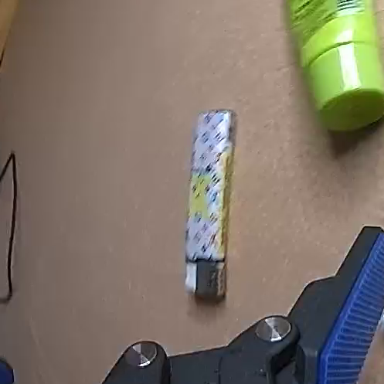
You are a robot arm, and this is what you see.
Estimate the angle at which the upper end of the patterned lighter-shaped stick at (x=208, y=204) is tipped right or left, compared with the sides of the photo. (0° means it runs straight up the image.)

right by 3°

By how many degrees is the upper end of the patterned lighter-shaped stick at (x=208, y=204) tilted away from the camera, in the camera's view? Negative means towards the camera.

2

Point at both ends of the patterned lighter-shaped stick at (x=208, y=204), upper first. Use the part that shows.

(x=217, y=108) and (x=206, y=301)

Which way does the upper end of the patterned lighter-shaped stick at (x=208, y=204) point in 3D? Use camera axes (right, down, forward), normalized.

(0.10, -0.99, 0.05)

